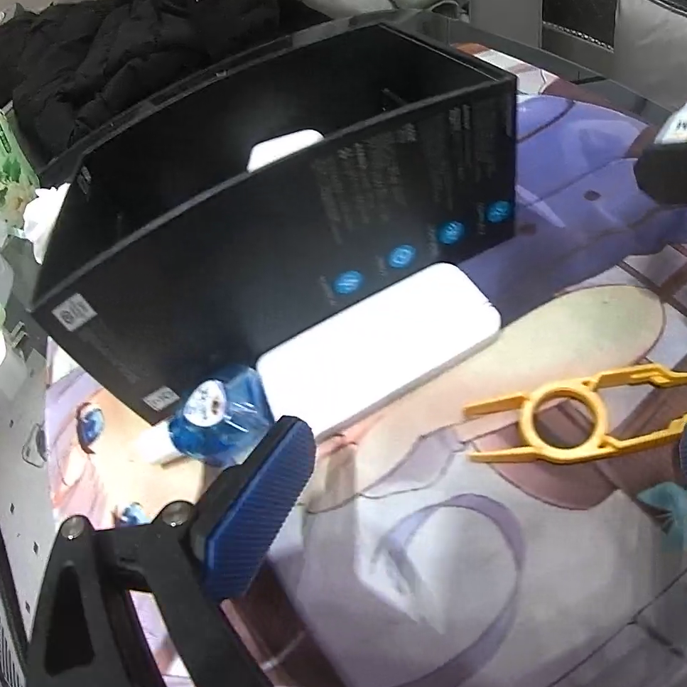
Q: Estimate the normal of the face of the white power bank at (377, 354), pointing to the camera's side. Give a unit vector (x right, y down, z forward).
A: x=-0.26, y=-0.52, z=-0.82
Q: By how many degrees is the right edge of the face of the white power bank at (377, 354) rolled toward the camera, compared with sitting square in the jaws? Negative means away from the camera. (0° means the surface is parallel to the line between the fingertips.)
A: -1
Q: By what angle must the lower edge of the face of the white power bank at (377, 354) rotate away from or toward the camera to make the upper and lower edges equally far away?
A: turn it 30° away from the camera
